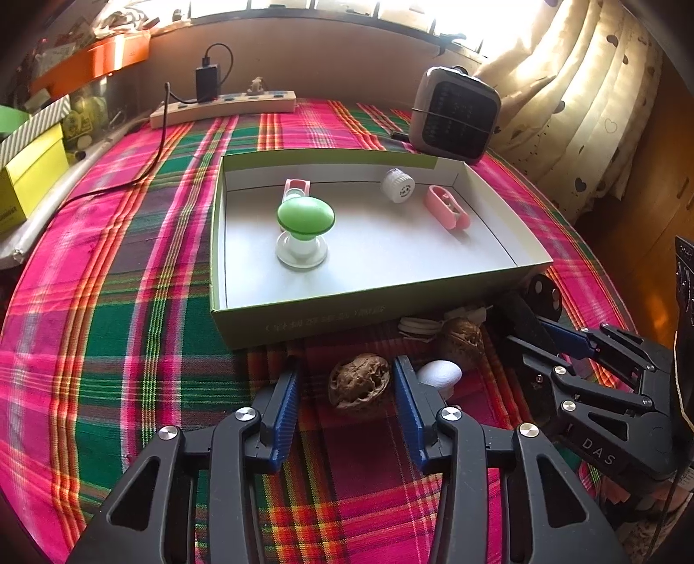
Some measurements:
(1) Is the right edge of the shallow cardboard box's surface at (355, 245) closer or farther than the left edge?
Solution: Farther
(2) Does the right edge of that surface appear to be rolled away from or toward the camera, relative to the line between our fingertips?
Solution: Away
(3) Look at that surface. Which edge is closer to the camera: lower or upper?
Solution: Lower
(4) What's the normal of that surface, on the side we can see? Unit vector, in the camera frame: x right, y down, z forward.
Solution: [0.18, -0.61, -0.77]
